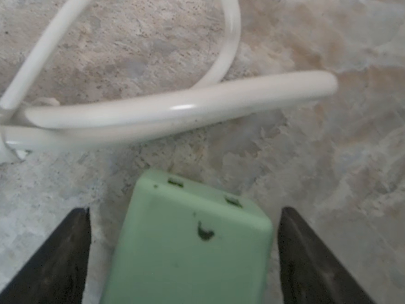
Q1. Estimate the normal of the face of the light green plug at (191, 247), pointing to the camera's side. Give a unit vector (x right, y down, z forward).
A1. [0.06, 0.09, -0.99]

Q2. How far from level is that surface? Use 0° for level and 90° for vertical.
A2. 2 degrees

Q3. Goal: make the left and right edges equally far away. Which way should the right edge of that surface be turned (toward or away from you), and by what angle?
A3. turn it toward me by 2 degrees

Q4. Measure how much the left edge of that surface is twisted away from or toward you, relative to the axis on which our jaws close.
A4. away by 2 degrees

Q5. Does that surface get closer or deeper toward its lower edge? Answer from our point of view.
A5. deeper

